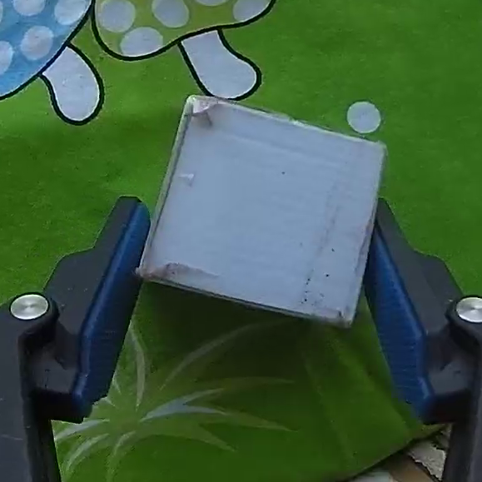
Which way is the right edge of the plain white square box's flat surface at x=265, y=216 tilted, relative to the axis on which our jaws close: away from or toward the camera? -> Away
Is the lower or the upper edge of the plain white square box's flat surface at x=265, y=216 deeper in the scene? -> Upper
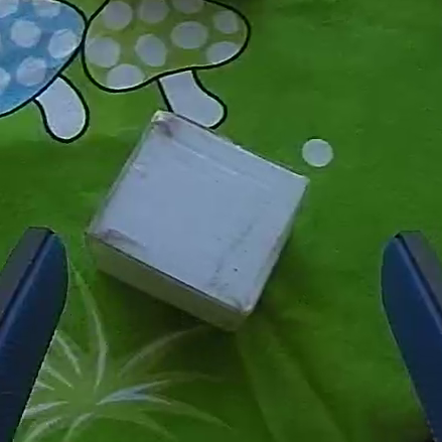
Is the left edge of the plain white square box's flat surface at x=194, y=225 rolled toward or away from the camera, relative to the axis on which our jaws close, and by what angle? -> 6° toward
